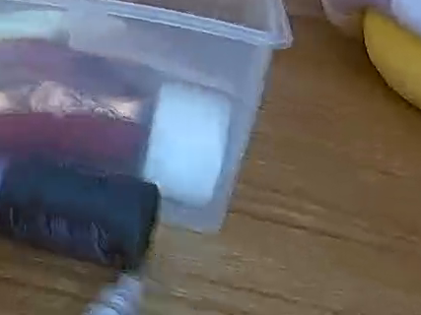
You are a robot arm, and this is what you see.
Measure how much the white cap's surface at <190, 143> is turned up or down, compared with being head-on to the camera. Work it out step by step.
Normal (right, down, forward): x=-0.06, y=0.56, z=-0.83
Result: down by 33°

